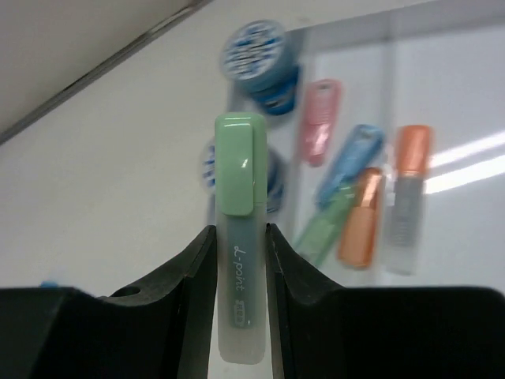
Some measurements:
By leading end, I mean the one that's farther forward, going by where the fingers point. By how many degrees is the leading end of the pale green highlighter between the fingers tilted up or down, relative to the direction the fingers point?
45° up
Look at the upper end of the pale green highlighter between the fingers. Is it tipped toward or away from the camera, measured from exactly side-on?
toward
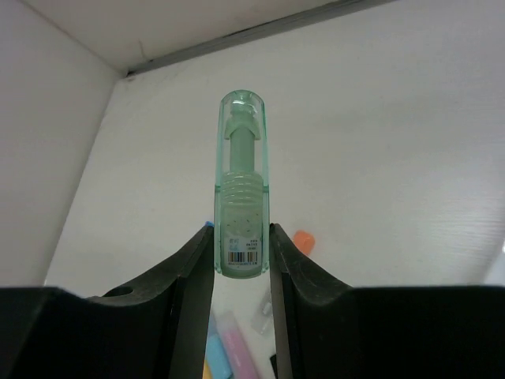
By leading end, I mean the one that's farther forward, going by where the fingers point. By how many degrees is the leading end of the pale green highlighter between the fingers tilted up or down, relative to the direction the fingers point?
34° up
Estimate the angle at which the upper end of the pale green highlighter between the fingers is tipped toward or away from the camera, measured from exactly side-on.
8° away
